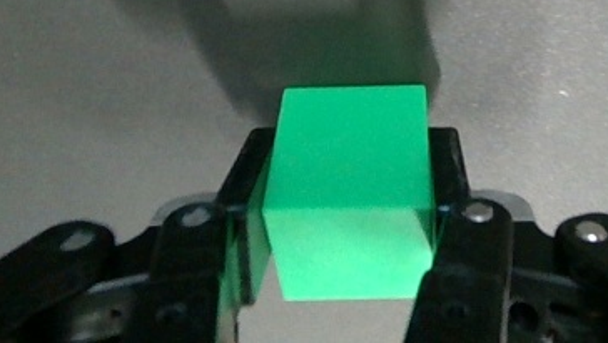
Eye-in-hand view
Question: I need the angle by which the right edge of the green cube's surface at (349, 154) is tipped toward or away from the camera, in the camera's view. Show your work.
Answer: Normal (right, down, forward): (-0.10, -0.60, -0.79)
Result: 4° toward.

